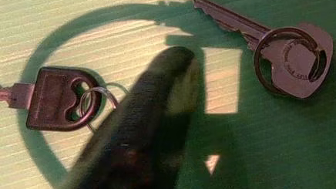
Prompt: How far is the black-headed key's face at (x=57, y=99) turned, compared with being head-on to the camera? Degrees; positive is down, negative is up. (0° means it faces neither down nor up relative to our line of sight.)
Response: -8

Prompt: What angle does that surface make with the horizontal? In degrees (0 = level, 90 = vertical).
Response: 7 degrees

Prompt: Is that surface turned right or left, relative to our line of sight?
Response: left

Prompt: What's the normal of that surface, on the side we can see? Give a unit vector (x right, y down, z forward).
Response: x=-0.14, y=-0.12, z=-0.98

